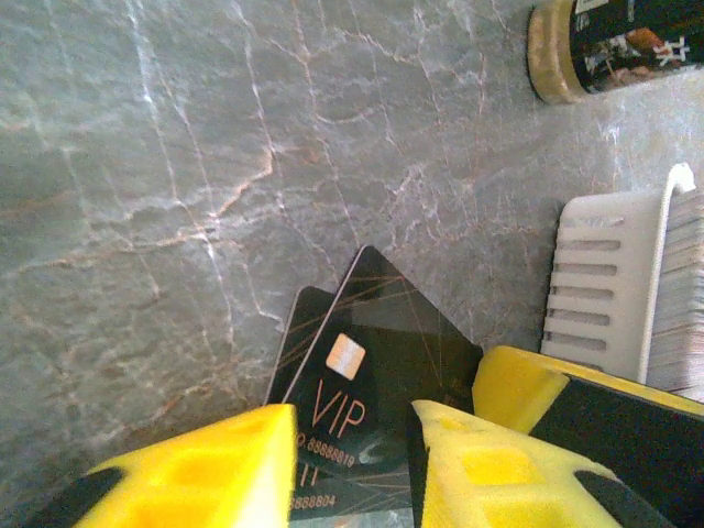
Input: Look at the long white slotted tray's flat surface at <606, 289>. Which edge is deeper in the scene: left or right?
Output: Left
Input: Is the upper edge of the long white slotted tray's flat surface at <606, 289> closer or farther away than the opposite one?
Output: Farther away
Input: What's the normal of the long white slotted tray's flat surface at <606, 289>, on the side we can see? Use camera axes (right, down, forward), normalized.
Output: (-0.86, -0.21, -0.47)
